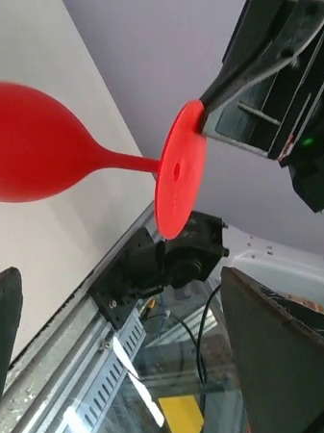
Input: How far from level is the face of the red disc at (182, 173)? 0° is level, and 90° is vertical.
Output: 32°
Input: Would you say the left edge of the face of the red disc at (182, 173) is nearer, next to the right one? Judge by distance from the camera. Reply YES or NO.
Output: YES
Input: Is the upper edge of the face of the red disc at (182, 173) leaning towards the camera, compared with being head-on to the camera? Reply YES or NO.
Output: YES
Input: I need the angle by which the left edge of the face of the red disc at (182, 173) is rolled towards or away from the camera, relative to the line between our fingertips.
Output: 60° towards
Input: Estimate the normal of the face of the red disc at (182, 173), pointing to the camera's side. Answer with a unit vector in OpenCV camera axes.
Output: x=0.91, y=0.22, z=-0.36
